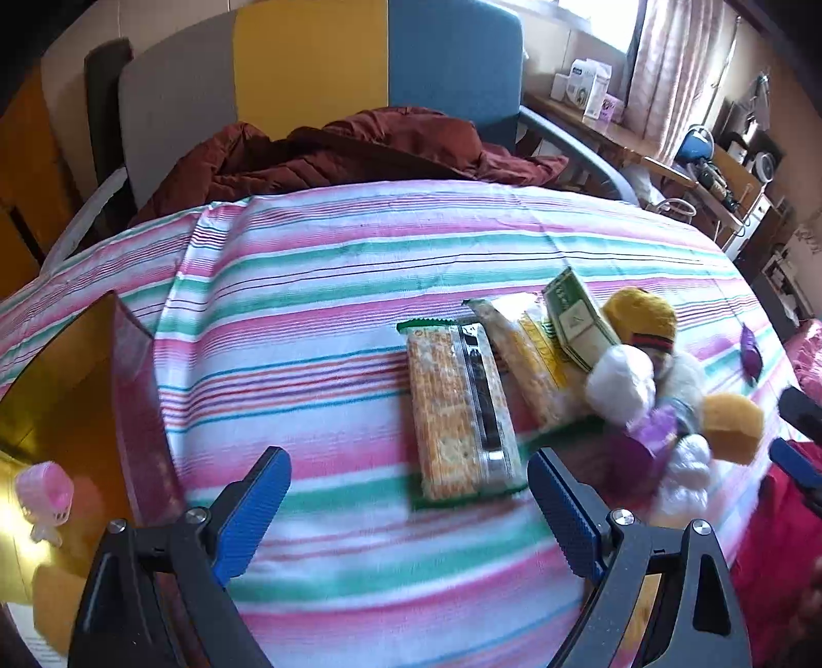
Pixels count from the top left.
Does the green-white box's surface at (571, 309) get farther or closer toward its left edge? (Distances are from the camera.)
Farther.
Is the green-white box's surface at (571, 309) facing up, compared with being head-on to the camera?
Yes.
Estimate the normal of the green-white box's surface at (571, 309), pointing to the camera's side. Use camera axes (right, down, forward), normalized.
x=-0.81, y=-0.49, z=-0.33
